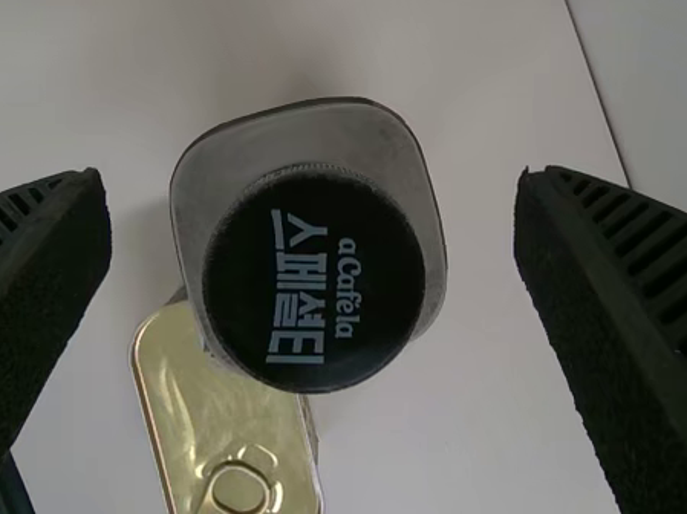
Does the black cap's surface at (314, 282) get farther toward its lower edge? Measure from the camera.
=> Yes
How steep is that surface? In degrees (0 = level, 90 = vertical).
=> 1 deg
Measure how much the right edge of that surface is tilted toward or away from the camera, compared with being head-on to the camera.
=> 0 deg
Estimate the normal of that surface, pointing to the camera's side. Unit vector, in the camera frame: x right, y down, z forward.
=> [0.05, 0.20, -0.98]
